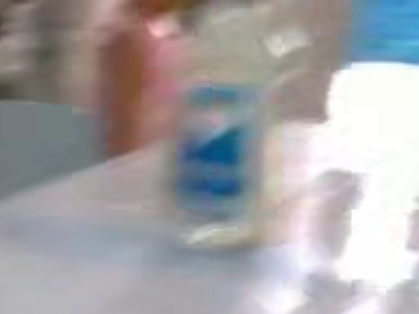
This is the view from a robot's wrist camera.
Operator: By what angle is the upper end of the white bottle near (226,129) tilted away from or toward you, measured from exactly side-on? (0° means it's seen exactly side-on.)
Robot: 13° toward
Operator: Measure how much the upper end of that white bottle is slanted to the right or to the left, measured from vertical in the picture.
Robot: 6° right
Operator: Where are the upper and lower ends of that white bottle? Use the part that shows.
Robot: (240,0) and (214,246)
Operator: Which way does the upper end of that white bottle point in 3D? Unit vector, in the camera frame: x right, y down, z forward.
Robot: x=0.07, y=-0.97, z=-0.25
